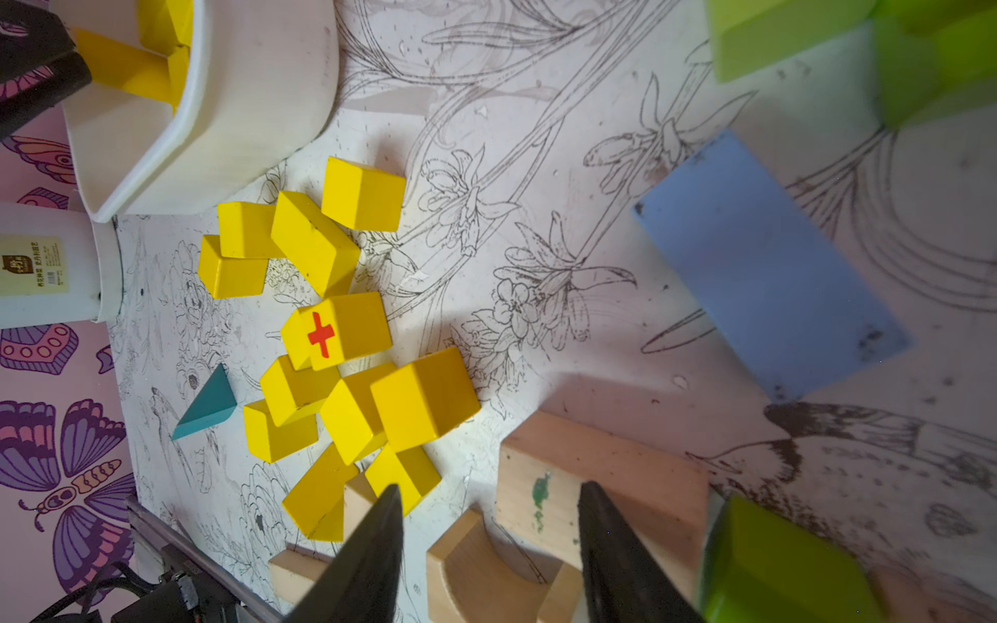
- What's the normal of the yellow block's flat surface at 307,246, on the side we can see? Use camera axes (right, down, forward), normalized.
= (-0.51, 0.14, -0.85)
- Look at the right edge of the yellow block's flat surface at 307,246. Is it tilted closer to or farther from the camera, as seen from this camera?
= Closer
